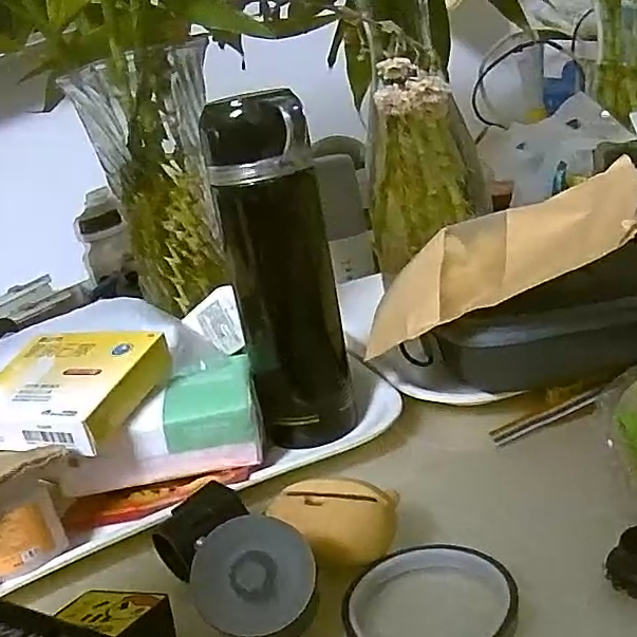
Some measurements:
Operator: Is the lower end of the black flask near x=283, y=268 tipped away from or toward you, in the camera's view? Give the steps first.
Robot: Ends: lower x=314, y=446; upper x=254, y=93
Axis, upper to lower (right, down, forward): [0.14, 0.93, 0.34]
Result: away from me
